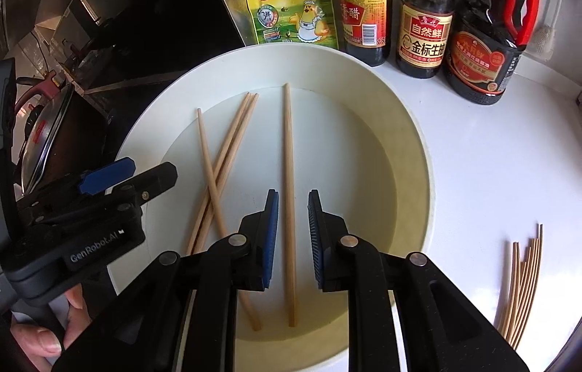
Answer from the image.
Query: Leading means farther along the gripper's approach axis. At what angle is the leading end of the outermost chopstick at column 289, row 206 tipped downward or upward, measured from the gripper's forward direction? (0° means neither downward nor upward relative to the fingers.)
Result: upward by 45°
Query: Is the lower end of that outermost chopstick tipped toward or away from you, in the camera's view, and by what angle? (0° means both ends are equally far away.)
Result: toward me by 21°
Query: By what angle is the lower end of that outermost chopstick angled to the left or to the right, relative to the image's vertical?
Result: to the right by 1°
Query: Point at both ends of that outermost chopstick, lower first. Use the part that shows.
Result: column 292, row 326 and column 287, row 83
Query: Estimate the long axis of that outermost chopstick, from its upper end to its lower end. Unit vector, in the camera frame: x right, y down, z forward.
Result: (0.02, 0.94, -0.34)
